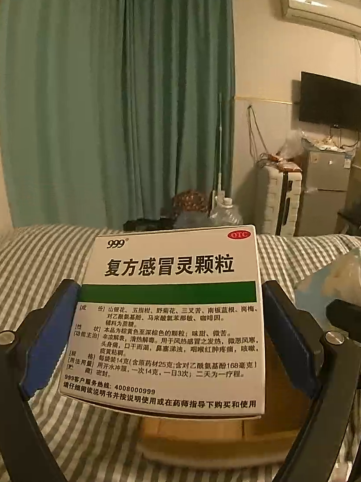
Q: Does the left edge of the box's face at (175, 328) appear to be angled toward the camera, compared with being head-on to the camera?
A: no
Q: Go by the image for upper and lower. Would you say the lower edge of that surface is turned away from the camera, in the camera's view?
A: no
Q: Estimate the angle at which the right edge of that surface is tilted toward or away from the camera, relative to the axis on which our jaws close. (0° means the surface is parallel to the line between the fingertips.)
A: 12 degrees toward the camera
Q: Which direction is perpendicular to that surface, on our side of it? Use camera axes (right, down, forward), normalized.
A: (-0.16, -0.58, -0.80)
